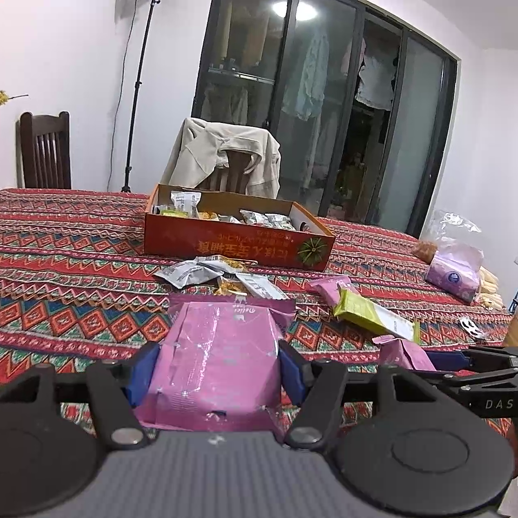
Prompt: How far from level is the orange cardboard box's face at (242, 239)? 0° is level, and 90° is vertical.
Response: 87 deg

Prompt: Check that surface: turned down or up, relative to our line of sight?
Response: Down

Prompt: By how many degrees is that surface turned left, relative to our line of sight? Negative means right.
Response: -11

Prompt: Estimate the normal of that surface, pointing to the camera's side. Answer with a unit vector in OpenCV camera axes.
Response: [0.22, 0.48, -0.85]

